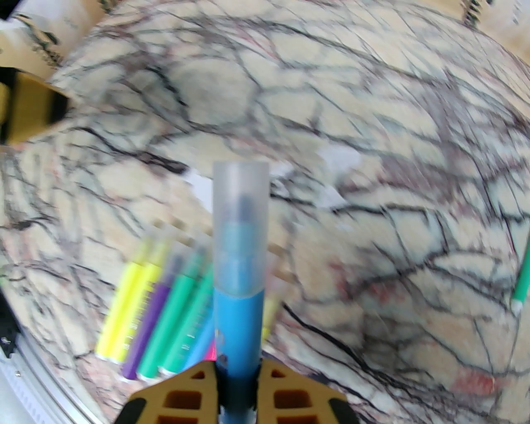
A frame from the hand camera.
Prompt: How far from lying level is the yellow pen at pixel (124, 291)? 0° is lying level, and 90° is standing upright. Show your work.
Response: Ends: upper (153, 225); lower (99, 357)
Axis, lower to upper (right, down, forward): (0.37, -0.89, 0.27)
Up: (-0.17, -0.31, -0.94)
Result: 2 deg

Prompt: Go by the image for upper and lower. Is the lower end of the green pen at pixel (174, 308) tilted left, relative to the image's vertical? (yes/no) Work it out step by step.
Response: Ends: lower (143, 379); upper (207, 235)
Result: yes

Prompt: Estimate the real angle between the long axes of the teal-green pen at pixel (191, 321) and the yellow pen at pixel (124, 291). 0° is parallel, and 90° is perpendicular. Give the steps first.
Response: Ends: upper (214, 266); lower (169, 374)
Axis, lower to upper (right, down, forward): (0.35, -0.90, 0.25)
Other ends: upper (153, 225); lower (99, 357)
Other axis, lower to upper: (0.37, -0.89, 0.27)
Result: 2 deg

